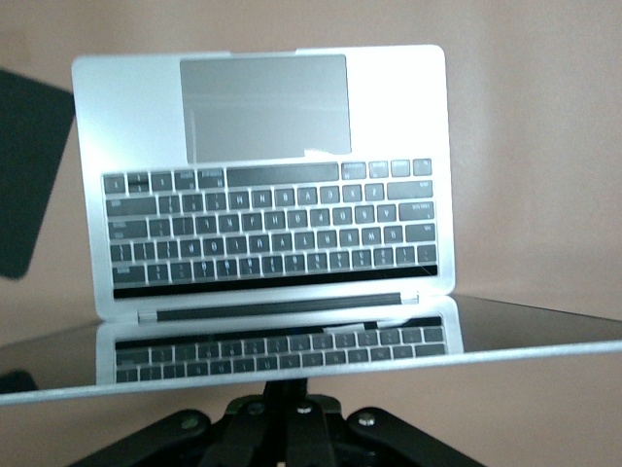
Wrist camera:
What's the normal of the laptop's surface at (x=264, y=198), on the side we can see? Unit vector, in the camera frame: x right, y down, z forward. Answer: x=0.06, y=0.04, z=-1.00
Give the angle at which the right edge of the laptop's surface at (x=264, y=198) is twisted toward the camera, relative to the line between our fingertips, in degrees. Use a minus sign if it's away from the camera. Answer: -4
